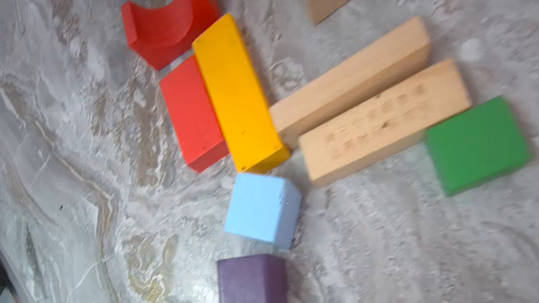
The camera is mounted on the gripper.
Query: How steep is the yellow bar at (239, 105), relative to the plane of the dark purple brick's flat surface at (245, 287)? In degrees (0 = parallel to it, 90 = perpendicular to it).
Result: 3 degrees.
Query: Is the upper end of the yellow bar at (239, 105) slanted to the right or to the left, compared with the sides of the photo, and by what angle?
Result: 19 degrees left.
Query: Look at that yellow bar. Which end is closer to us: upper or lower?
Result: Lower.
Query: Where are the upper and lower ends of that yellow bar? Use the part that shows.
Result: (211, 23) and (263, 173)
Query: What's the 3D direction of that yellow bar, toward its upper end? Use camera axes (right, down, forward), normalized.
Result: [-0.33, -0.81, 0.47]
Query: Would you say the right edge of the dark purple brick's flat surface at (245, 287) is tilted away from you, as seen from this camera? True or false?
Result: False.
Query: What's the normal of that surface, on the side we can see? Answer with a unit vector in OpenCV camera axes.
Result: [-0.34, -0.31, -0.89]
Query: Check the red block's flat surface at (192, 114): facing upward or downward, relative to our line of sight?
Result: Up.
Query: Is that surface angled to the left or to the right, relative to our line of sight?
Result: Left.
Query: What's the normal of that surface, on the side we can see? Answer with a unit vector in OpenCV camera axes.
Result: [-0.34, -0.36, -0.87]
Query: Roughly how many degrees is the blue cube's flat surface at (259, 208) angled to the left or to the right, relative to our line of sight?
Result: 22 degrees left.
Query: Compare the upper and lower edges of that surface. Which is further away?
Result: Upper.
